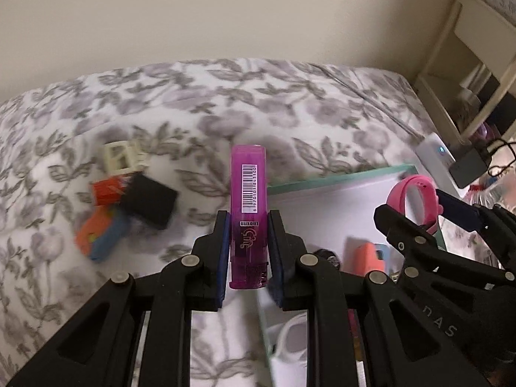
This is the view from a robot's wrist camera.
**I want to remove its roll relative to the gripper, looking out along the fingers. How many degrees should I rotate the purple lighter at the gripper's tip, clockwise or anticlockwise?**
0°.

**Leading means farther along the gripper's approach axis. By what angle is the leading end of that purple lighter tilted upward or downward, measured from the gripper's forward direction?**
Up by 62°.

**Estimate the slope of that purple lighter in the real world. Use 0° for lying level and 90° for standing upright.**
20°.

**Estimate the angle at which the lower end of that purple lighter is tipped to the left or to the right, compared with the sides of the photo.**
0°.

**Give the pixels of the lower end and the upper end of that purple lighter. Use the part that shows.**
(248, 289) and (248, 145)

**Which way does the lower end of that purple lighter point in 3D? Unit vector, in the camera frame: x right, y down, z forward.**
[0.01, 1.00, -0.07]

